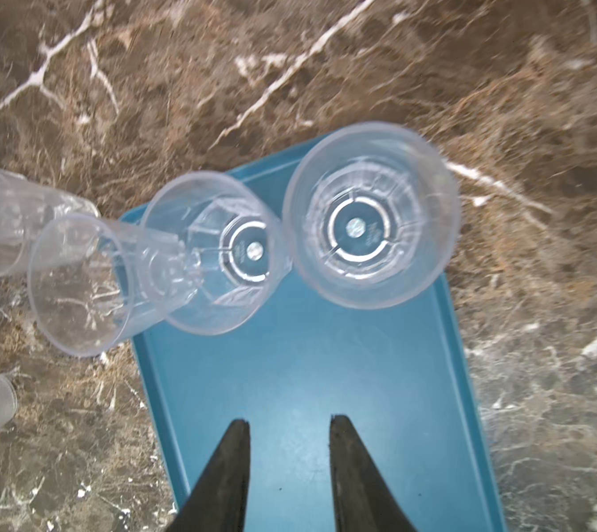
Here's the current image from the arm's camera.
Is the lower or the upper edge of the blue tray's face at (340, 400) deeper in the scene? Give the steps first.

Normal (right, down, forward): [-0.18, 0.08, -0.98]
Result: The lower edge.

